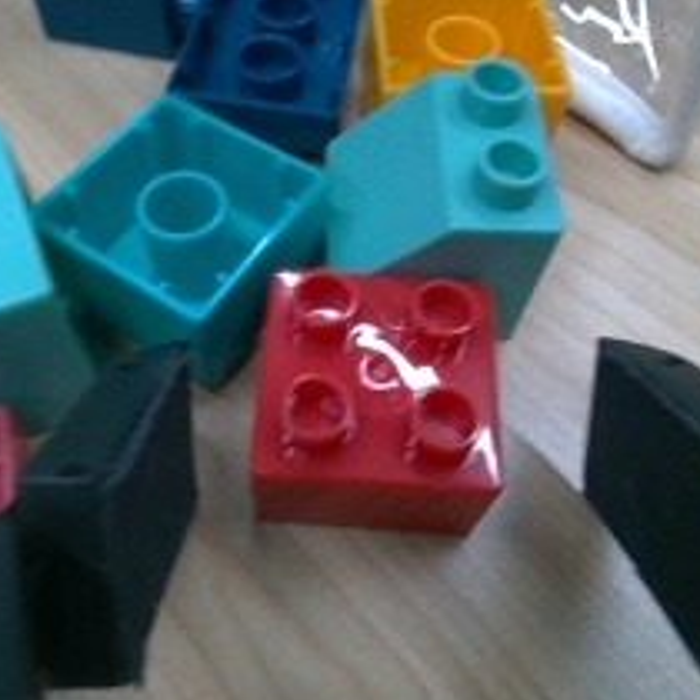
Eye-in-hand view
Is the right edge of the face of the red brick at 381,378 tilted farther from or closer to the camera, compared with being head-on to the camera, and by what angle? 7 degrees farther
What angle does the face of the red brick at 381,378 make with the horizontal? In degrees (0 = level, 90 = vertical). 2 degrees
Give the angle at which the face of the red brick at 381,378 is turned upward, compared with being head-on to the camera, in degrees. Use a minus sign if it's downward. 25
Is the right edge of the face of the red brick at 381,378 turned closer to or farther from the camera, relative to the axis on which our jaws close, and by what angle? 2 degrees farther
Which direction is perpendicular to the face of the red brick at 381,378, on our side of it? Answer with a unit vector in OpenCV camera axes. x=0.07, y=-0.46, z=-0.89
